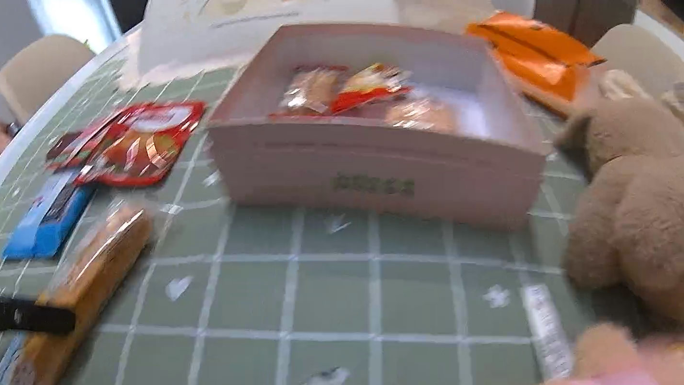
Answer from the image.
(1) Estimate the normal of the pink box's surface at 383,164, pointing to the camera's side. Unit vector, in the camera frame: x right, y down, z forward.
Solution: x=-0.13, y=0.65, z=-0.75
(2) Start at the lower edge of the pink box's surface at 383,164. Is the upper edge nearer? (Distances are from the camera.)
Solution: yes
